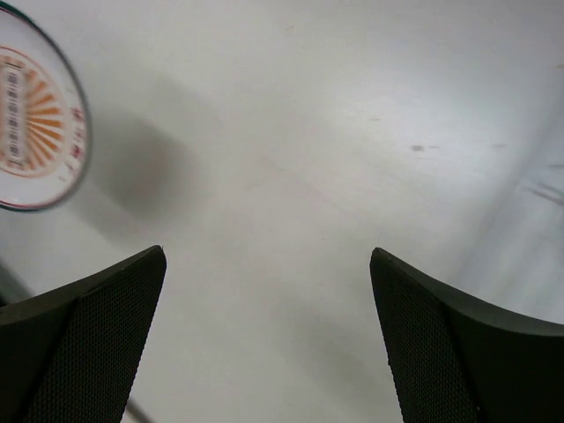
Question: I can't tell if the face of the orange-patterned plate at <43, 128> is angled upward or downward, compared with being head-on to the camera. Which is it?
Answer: Down.

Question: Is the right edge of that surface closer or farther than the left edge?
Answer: Closer.

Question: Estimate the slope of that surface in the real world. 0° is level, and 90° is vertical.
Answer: 18 deg.

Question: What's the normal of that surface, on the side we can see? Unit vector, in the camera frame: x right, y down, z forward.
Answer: (-0.32, 0.31, -0.90)

